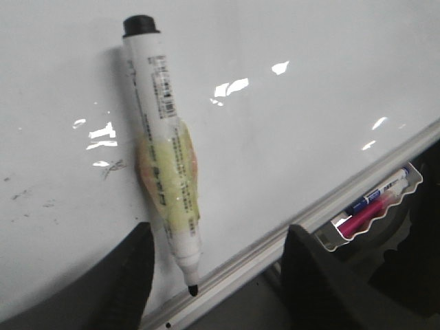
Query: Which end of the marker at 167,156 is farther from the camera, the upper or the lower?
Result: The lower end.
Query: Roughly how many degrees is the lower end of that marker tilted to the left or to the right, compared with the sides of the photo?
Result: To the right by 12 degrees.
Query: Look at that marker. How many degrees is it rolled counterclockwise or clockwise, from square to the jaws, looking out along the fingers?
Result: Counterclockwise by 11 degrees.
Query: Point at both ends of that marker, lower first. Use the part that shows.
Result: 196,295 and 138,15
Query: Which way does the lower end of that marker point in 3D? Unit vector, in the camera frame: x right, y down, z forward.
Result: [0.16, 0.94, 0.30]
